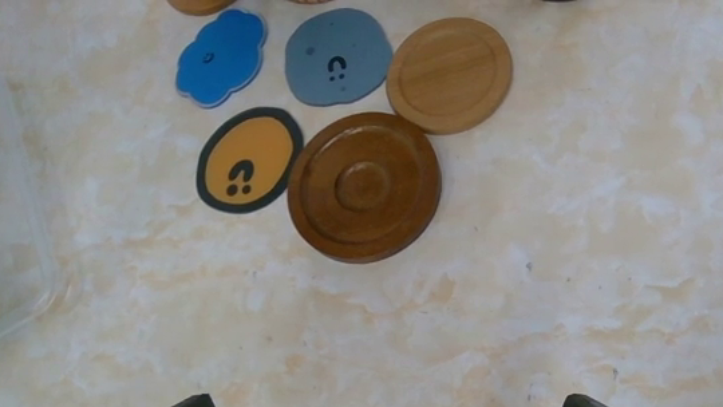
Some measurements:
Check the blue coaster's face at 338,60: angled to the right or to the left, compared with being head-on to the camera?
Left

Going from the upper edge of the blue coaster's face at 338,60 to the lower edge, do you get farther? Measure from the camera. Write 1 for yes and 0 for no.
0

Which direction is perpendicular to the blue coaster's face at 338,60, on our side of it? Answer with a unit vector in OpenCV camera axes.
[-0.30, -0.41, -0.86]

